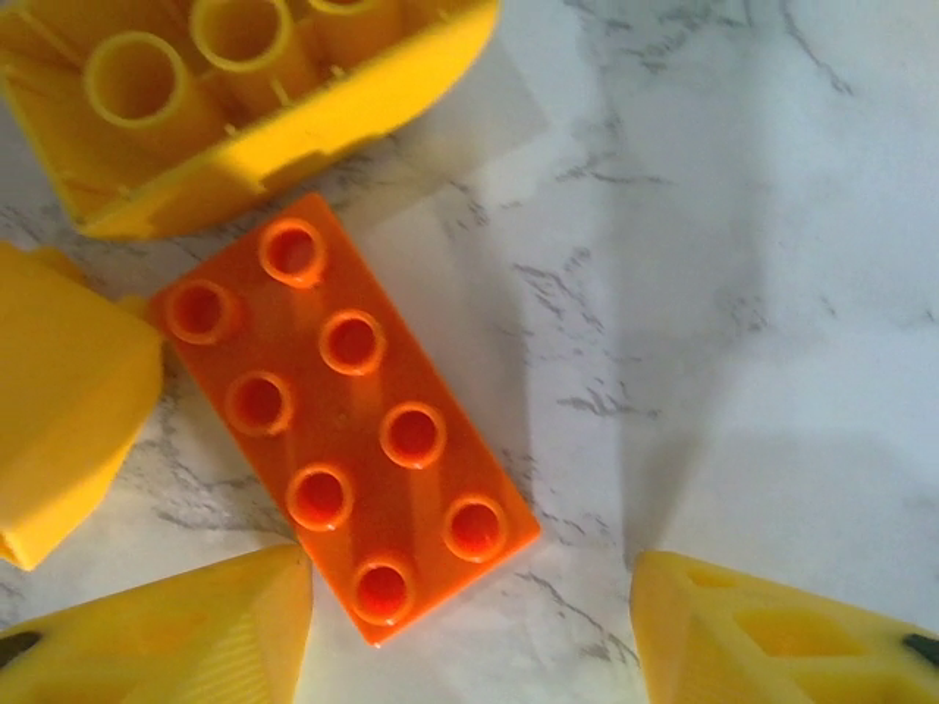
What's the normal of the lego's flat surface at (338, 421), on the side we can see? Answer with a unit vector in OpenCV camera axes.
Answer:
x=0.03, y=-0.04, z=-1.00
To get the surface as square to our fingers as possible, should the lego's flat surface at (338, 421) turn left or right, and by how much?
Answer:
turn it left by 3 deg
